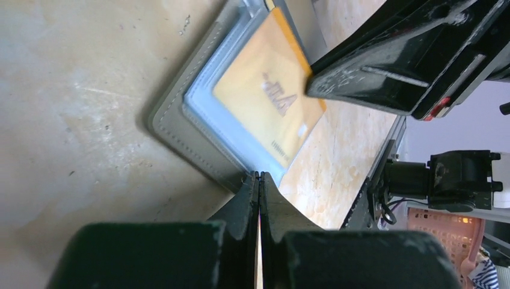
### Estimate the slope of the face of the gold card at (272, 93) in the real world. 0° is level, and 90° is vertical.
17 degrees

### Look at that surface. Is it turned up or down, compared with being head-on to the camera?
down

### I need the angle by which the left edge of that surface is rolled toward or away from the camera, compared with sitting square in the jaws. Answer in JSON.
{"direction": "toward", "degrees": 42}

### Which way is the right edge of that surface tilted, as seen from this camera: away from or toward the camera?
away

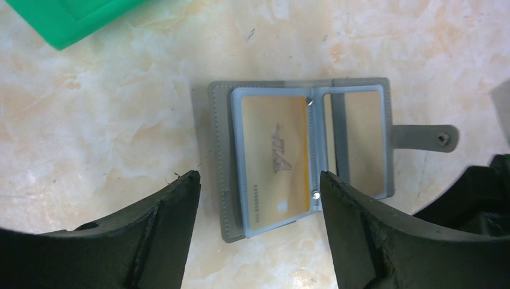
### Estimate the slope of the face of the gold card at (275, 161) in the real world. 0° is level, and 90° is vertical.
9 degrees

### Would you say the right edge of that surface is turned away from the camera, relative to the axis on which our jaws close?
yes

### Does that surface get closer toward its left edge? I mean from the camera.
yes

